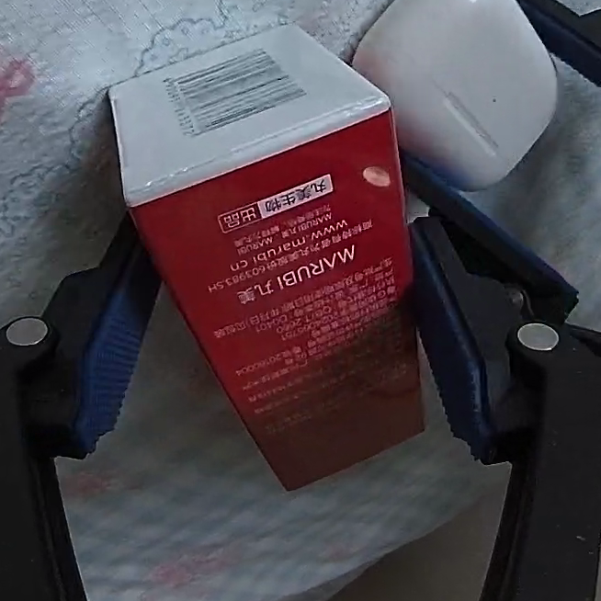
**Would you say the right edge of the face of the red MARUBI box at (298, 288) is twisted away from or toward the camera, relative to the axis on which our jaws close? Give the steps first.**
Normal (right, down, forward): x=0.34, y=0.63, z=-0.70
Line between the fingertips: x=1.00, y=0.00, z=0.04
Result: away from the camera

